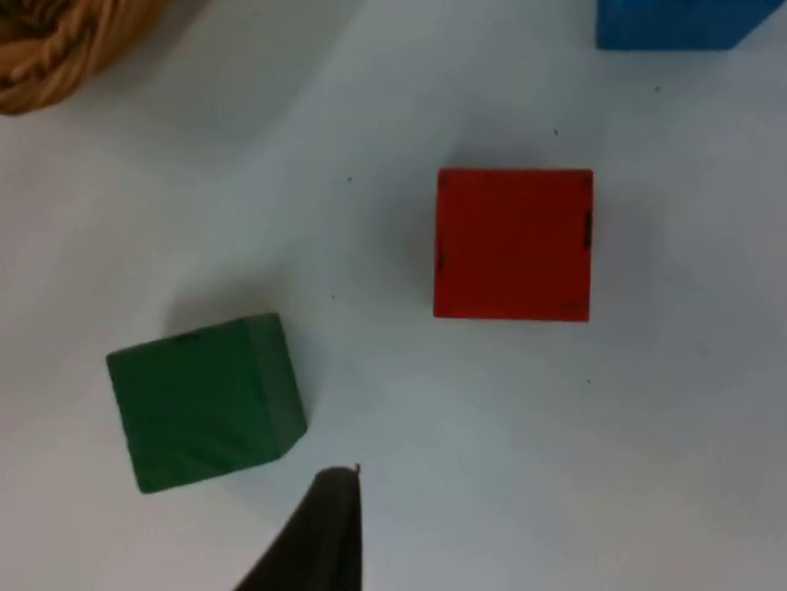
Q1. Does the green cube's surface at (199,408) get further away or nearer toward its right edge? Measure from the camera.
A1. Nearer

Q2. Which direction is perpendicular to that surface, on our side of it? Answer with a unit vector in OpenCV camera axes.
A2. x=-0.08, y=0.00, z=-1.00

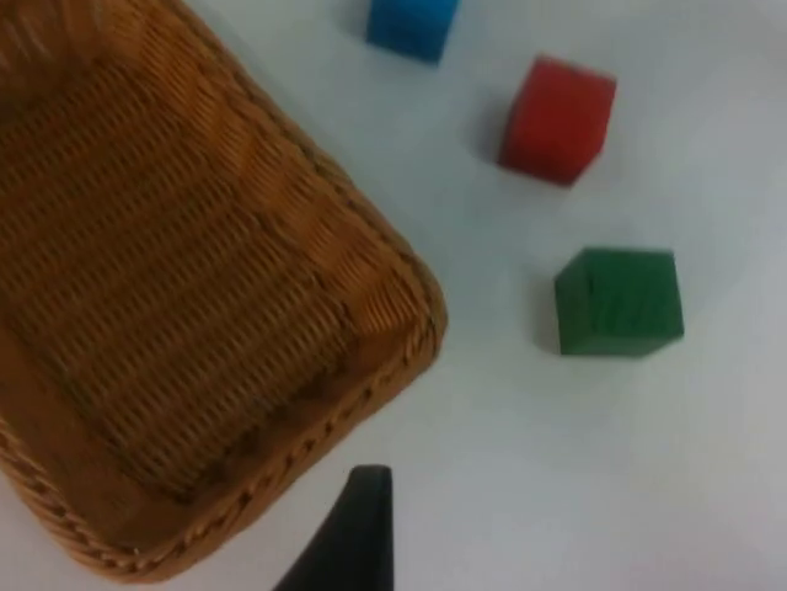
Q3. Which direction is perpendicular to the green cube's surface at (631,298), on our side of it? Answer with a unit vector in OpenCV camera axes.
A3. x=0.11, y=-0.33, z=-0.94

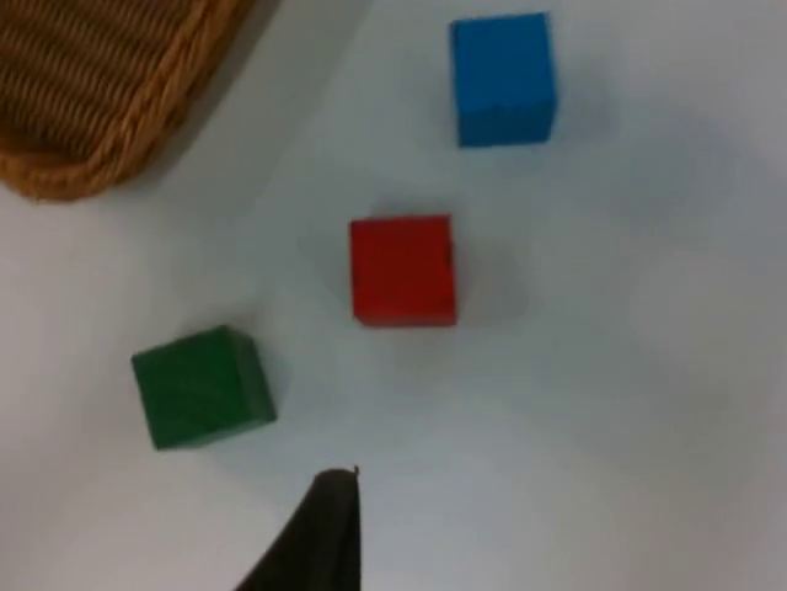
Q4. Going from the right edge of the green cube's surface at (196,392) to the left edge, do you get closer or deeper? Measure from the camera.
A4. Deeper

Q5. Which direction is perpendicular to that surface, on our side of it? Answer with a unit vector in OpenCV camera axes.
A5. x=-0.09, y=-0.20, z=-0.98

